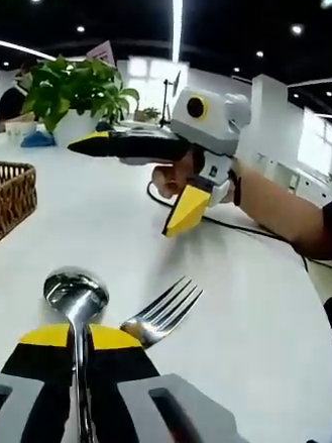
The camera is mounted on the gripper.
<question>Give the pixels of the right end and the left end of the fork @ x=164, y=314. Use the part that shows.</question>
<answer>x=195, y=282 and x=131, y=342</answer>
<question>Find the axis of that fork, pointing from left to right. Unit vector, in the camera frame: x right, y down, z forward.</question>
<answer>x=0.53, y=-0.26, z=0.81</answer>
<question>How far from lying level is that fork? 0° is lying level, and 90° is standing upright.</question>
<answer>1°</answer>
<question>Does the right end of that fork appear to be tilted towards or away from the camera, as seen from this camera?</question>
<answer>away from the camera</answer>
